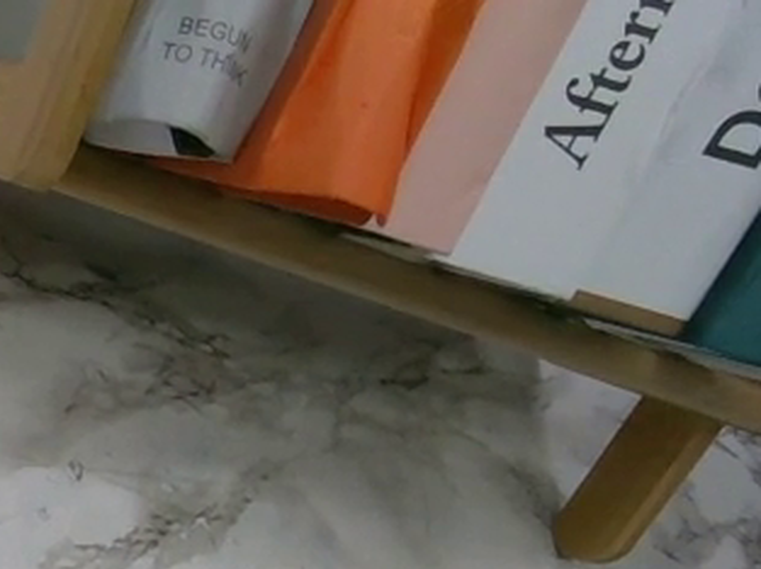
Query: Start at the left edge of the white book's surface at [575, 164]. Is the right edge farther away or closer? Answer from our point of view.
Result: farther away
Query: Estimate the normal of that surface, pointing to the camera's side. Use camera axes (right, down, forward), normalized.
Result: [0.46, 0.14, -0.88]
